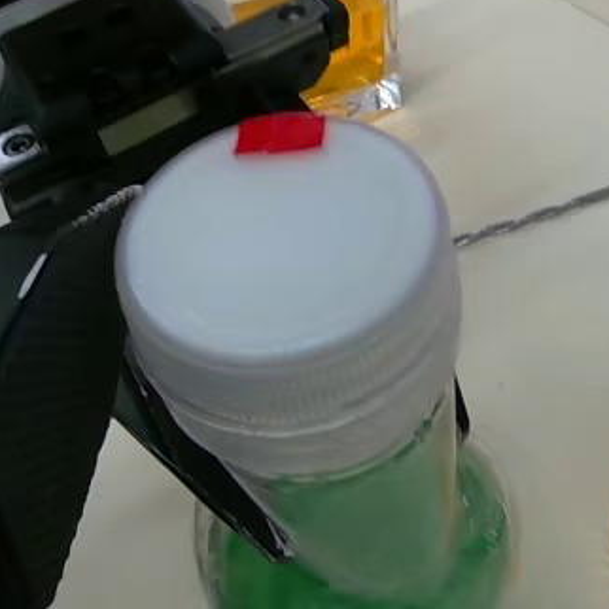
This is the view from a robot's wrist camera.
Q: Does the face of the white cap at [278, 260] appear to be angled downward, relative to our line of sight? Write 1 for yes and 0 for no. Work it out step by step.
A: Normal (right, down, forward): [-0.16, -0.56, -0.81]
Result: 0
